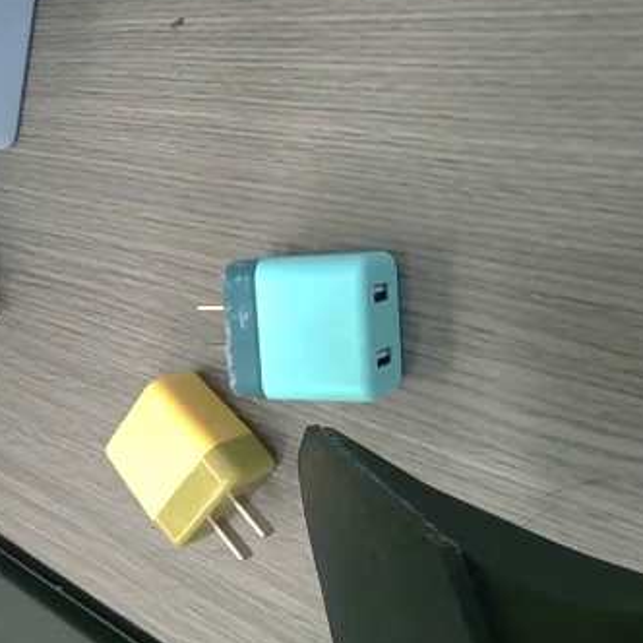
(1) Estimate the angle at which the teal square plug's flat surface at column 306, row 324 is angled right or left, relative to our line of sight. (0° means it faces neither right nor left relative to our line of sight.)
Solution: 25 degrees left
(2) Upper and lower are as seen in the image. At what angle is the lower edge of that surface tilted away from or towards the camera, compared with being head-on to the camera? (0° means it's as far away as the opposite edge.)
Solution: 6 degrees away
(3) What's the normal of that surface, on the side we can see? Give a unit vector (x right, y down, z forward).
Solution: [-0.40, 0.09, -0.91]
